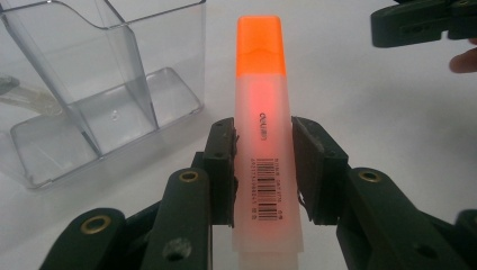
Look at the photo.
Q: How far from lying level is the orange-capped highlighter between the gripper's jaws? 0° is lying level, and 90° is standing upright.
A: 13°
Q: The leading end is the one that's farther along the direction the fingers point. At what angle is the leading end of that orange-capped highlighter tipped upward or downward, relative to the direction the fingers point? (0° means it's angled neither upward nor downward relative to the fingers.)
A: 51° upward
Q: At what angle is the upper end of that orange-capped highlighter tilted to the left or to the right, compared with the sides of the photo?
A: 2° to the left
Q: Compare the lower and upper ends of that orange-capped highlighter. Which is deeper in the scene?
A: the upper end
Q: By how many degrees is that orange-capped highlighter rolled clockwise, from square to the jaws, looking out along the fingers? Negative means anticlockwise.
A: 0
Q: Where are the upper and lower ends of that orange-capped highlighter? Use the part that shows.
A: (260, 15) and (269, 269)
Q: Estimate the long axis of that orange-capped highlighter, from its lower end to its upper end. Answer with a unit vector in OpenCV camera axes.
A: x=0.00, y=-0.93, z=0.37
